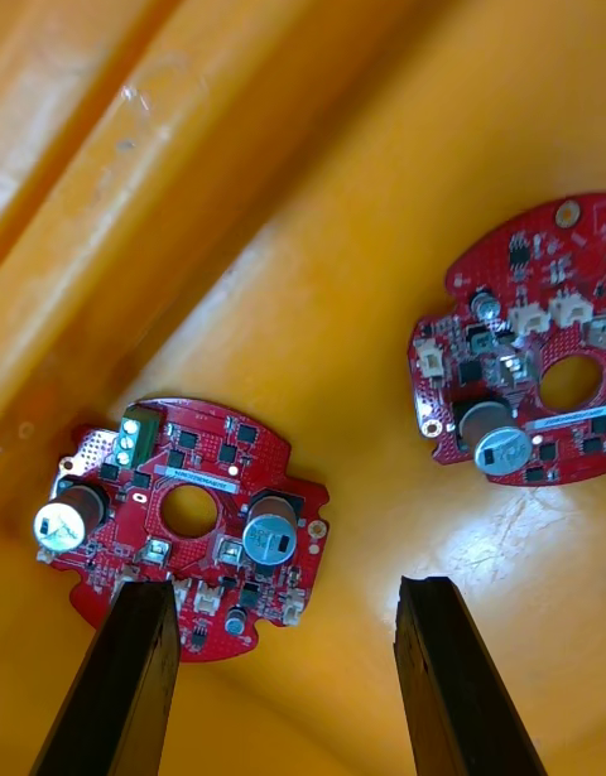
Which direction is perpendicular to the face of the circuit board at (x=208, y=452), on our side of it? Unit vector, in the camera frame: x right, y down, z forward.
(-0.01, 0.17, -0.99)
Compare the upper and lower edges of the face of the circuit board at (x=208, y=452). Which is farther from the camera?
The lower edge
